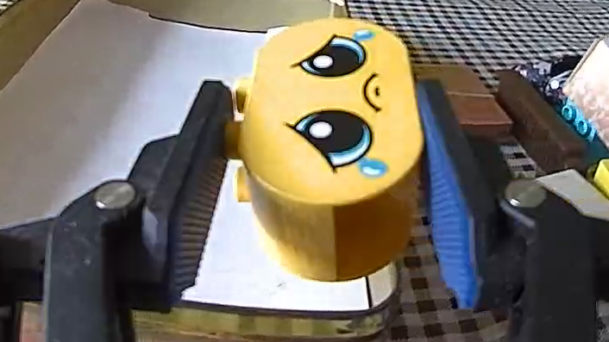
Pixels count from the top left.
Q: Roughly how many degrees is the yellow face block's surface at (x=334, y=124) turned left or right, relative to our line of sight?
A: Left by 2°.
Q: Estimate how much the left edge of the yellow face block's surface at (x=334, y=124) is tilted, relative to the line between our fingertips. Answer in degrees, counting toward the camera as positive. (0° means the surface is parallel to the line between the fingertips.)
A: -3
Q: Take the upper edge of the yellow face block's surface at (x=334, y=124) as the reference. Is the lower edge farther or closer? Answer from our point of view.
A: Closer.
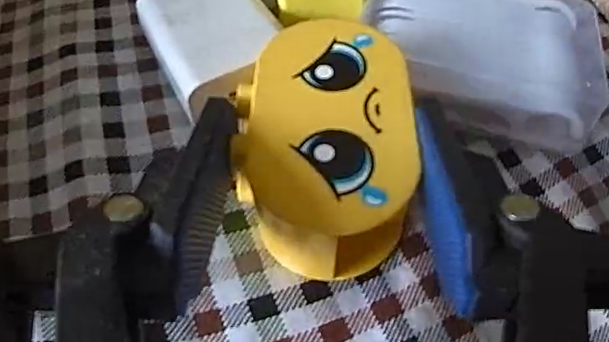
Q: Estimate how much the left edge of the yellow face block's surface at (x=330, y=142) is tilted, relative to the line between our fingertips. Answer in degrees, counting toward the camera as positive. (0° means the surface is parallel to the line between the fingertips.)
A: 0
